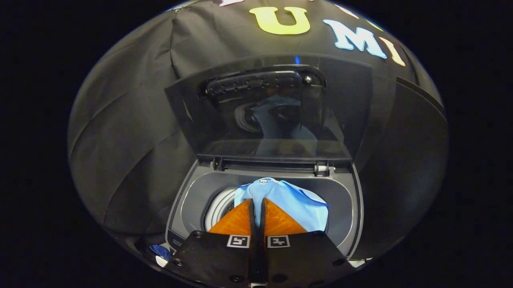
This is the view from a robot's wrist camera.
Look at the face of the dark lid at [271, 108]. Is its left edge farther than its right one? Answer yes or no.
Yes.

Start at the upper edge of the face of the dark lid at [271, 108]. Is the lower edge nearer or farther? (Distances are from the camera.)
Farther.

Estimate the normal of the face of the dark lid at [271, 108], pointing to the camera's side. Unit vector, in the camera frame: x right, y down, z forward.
[-0.23, 0.62, -0.75]

